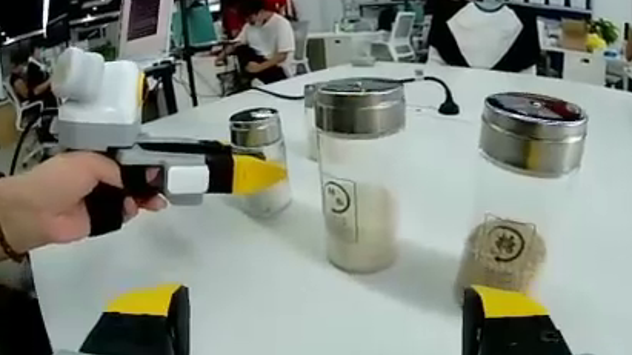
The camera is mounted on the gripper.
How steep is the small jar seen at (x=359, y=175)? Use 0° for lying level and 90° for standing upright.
89 deg
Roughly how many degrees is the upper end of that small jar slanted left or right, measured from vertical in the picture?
2 deg left
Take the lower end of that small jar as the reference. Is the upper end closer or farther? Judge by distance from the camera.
Closer
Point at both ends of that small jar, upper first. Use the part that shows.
(x=354, y=78) and (x=362, y=272)
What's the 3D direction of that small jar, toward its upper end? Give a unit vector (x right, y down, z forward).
[-0.09, -0.90, -0.42]
